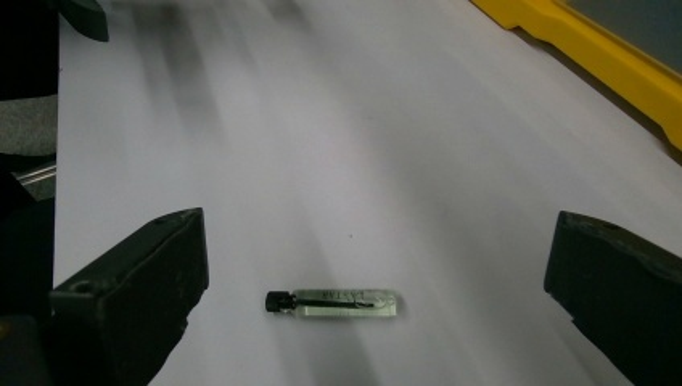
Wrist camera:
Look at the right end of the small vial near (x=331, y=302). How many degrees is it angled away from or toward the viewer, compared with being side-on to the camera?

3 deg toward the viewer

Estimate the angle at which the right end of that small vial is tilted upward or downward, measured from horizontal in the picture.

0 deg

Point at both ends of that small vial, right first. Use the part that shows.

(x=396, y=303) and (x=265, y=302)

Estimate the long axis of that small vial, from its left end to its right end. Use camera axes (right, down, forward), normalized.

[1.00, 0.00, -0.03]

